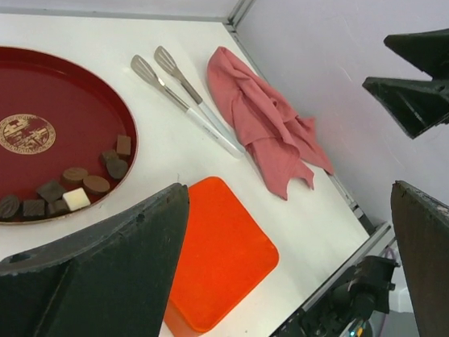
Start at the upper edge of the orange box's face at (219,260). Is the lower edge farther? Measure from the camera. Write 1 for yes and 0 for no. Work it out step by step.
Normal (right, down, forward): (0.41, -0.51, -0.76)
Result: 0
